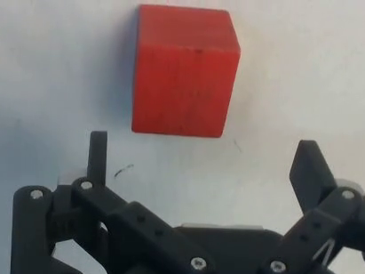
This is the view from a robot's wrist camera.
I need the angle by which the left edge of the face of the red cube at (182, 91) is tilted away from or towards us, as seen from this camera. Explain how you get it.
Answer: Normal (right, down, forward): (0.04, 0.56, -0.83)
Result: Towards by 3°.
